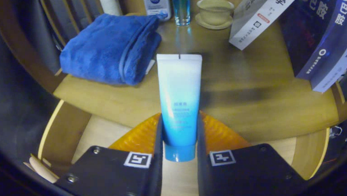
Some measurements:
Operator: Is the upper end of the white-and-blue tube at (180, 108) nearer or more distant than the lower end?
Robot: nearer
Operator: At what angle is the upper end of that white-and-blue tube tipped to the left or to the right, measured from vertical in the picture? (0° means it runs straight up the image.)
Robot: 0°
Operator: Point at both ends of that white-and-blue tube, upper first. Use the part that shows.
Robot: (180, 54) and (180, 161)
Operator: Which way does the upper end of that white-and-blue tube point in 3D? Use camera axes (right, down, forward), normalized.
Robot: [0.01, -0.99, -0.16]
